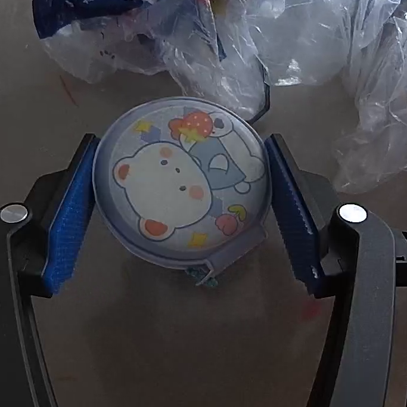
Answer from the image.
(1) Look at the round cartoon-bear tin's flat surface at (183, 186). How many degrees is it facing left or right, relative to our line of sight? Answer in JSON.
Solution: {"direction": "right", "degrees": 3}
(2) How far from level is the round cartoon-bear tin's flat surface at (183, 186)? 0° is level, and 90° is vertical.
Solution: 11 degrees
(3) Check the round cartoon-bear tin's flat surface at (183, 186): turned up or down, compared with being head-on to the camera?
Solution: up
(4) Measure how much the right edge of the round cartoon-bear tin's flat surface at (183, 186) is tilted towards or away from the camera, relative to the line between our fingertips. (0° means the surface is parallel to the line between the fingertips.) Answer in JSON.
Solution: {"direction": "away", "degrees": 2}
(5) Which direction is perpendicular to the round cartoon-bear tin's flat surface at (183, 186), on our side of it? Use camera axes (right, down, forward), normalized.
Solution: x=0.10, y=-0.26, z=-0.96
